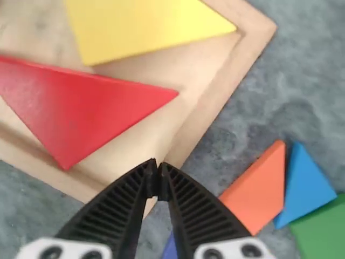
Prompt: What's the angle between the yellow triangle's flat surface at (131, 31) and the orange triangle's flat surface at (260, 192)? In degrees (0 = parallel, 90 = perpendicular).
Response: 4 degrees

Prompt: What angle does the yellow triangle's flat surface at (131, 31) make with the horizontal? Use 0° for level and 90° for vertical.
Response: 3 degrees

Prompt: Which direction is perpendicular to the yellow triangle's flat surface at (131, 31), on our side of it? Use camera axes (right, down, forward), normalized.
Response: [-0.02, 0.30, -0.95]

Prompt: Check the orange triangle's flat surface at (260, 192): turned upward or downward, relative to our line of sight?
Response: Down

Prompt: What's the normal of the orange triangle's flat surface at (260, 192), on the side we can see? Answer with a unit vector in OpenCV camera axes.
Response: [-0.06, 0.24, -0.97]

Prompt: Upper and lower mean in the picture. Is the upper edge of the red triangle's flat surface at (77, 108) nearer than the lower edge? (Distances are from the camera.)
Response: Yes

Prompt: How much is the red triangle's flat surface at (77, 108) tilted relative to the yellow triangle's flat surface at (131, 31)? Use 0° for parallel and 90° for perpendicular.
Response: 1 degree

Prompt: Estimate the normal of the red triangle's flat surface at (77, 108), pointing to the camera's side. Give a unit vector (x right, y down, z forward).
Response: [-0.02, 0.29, -0.96]

